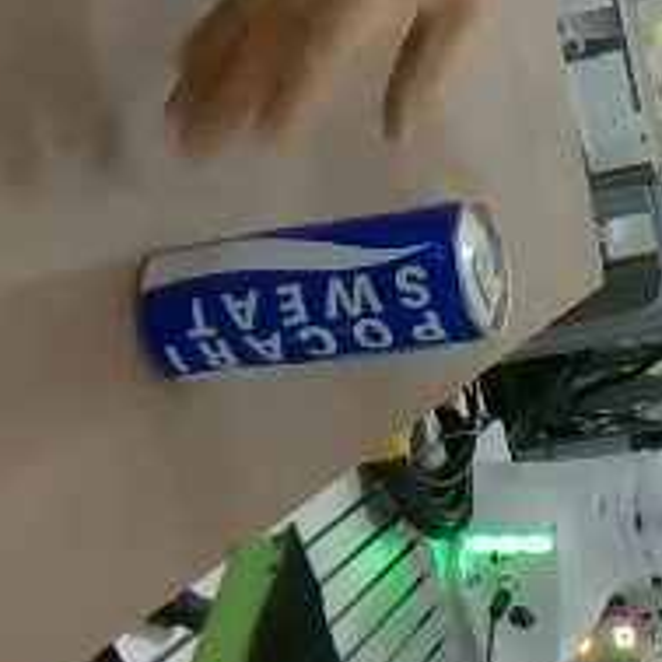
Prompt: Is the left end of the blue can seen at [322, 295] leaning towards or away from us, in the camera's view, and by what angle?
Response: 26° away

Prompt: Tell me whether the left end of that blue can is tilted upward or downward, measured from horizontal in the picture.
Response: down

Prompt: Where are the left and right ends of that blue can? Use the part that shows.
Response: [139, 321] and [505, 266]

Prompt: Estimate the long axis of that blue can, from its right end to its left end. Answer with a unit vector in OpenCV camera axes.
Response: [-0.89, 0.13, 0.43]

